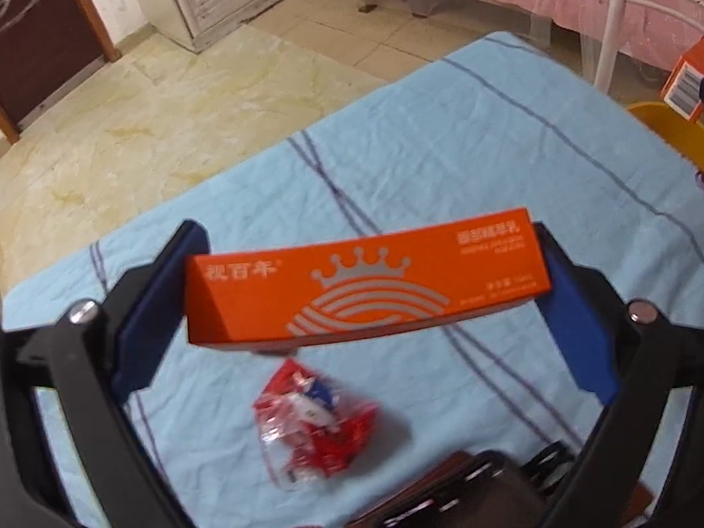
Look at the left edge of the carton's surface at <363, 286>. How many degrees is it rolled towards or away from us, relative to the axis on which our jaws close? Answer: 2 degrees away from us
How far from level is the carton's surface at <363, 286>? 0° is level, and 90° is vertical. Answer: 15 degrees
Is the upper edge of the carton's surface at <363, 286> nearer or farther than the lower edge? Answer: farther
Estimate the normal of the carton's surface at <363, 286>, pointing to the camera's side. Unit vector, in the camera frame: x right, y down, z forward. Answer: [-0.04, -0.25, -0.97]
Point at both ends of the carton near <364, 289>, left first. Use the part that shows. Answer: <184, 309> and <541, 247>
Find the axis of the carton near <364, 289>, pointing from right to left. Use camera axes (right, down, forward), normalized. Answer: [-0.99, 0.17, 0.00]
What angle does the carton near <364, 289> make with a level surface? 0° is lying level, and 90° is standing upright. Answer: 5 degrees
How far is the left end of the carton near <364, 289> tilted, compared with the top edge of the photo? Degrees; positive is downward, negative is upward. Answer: 10
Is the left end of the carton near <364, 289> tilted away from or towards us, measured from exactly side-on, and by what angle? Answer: 1 degree towards us
